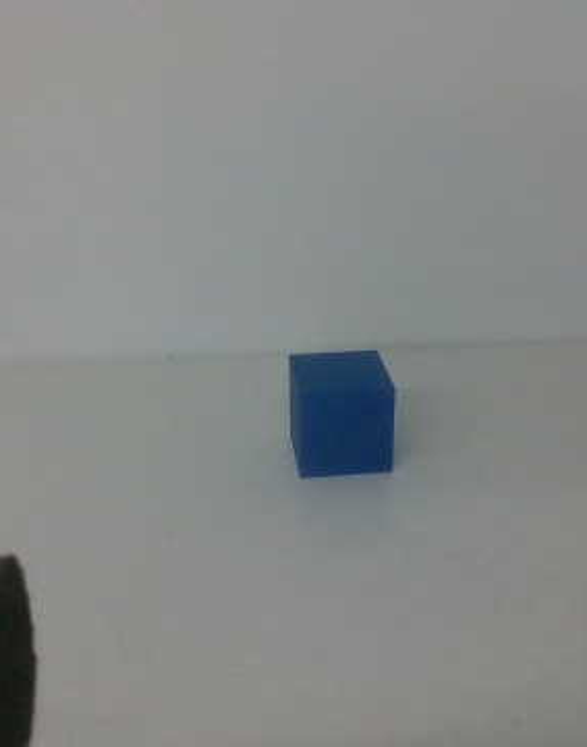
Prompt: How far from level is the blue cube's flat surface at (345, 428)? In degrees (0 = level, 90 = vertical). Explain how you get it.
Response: Normal (right, down, forward): [0.07, 0.51, -0.86]
Up: [-0.04, -0.91, -0.42]
Result: 84°

